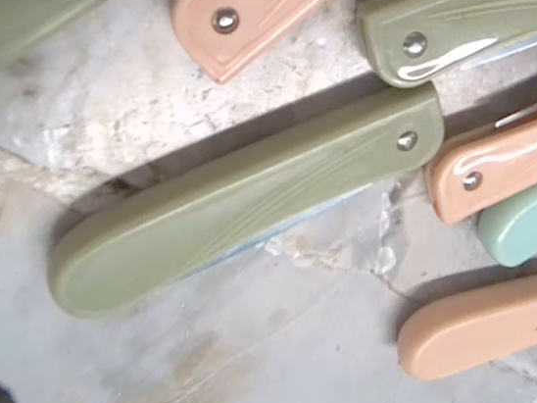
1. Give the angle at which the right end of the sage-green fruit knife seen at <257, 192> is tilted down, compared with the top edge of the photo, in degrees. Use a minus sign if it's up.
-26
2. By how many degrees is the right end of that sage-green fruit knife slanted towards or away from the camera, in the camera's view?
towards by 1 deg
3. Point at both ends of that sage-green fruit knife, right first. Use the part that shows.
<439, 105> and <51, 291>
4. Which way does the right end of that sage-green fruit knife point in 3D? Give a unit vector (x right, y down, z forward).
[0.92, -0.40, 0.00]
